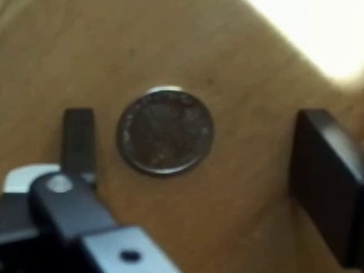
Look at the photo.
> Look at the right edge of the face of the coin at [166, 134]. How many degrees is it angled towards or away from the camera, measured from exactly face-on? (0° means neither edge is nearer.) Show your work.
Normal (right, down, forward): [0.15, 0.44, -0.89]
Result: 8° away
